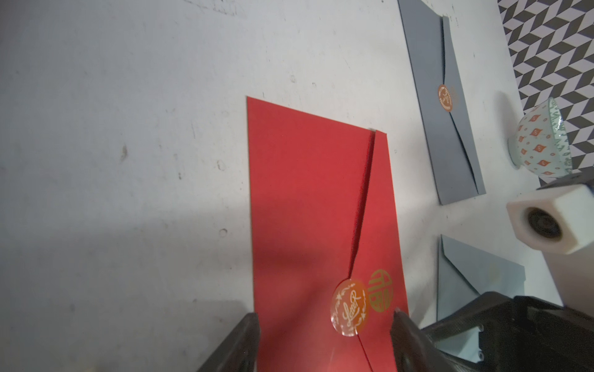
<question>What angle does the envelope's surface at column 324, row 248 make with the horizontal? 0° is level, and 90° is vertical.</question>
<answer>0°.</answer>
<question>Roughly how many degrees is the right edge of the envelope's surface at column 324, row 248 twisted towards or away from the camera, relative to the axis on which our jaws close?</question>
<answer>Away from the camera by 32°.</answer>
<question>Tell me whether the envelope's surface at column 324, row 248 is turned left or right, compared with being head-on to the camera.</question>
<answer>Right.</answer>
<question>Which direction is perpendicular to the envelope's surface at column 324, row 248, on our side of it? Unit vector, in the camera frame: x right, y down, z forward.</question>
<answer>[0.46, -0.20, -0.87]</answer>
